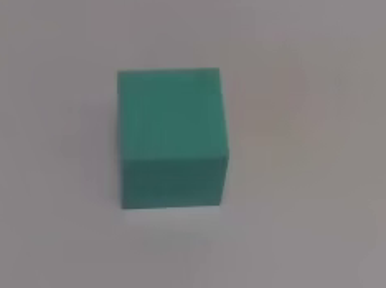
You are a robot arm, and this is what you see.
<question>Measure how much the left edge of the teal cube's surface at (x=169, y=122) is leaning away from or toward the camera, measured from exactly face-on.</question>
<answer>Toward by 1°</answer>
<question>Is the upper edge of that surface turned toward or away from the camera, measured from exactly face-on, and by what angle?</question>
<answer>Away by 32°</answer>
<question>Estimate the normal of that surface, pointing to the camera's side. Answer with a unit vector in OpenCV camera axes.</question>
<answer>[0.03, -0.51, -0.86]</answer>
